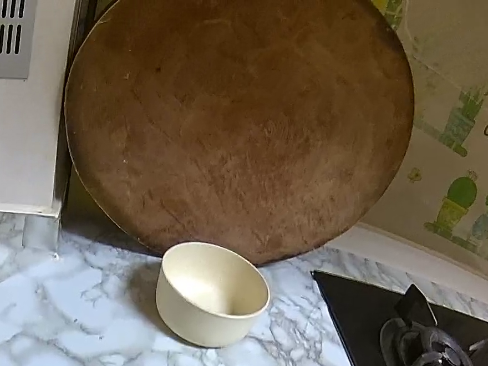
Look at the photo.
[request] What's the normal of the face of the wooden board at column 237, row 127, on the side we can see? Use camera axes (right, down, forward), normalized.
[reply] x=0.28, y=0.50, z=-0.82
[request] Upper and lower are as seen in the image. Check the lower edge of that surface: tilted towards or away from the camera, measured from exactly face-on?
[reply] Away
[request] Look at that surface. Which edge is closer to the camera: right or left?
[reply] Left
